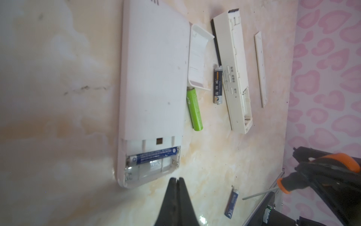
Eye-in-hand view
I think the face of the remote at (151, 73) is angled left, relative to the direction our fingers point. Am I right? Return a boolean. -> False
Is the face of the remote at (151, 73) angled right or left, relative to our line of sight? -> Right
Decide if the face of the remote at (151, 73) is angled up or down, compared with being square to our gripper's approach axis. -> Up
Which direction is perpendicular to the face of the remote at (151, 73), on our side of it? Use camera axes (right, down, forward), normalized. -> (0.63, 0.05, -0.77)
